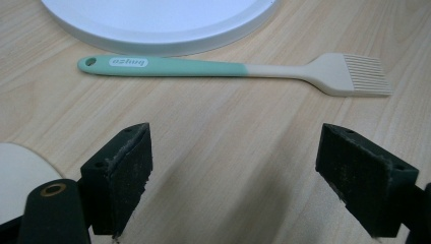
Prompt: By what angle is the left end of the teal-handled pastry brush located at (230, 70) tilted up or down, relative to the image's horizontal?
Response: 2° up

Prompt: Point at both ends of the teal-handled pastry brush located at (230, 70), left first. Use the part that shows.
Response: (77, 65) and (394, 76)

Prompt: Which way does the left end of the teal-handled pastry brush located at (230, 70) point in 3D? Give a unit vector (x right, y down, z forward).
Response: (-1.00, -0.03, -0.03)

